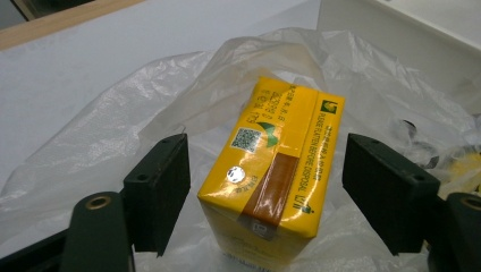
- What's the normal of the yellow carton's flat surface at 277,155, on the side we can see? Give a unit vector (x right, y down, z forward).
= x=0.00, y=-0.57, z=-0.82
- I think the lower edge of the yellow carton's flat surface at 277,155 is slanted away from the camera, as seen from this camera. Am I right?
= nope
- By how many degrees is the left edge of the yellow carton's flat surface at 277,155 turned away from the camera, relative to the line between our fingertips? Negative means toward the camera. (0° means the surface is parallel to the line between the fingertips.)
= 0
